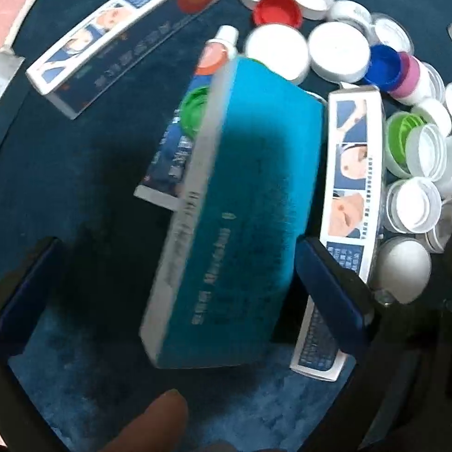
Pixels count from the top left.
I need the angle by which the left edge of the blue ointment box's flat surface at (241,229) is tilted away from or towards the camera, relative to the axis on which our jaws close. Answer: 20° towards.
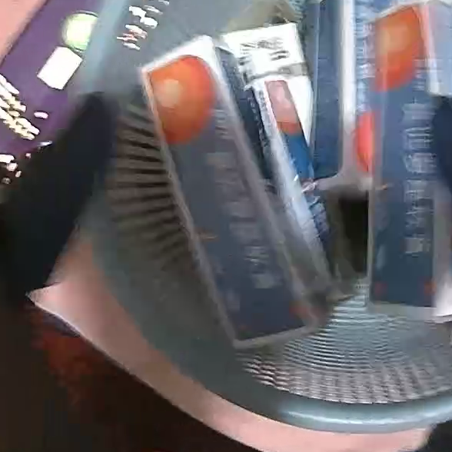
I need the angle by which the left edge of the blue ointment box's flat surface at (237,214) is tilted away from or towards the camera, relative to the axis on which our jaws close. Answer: 15° away.
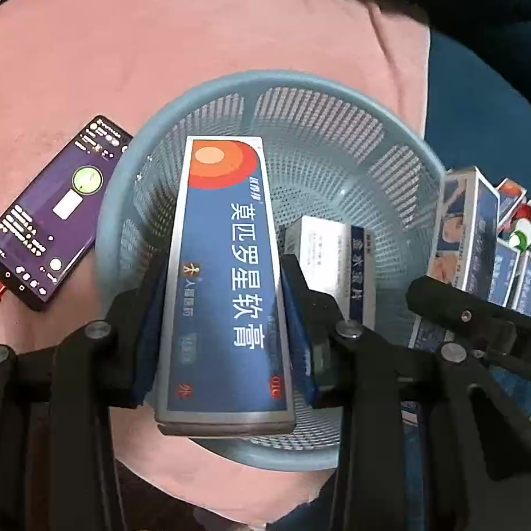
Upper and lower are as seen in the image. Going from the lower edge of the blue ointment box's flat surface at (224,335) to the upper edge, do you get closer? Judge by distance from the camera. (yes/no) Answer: No.
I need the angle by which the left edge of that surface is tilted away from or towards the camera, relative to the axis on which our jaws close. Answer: 0°.
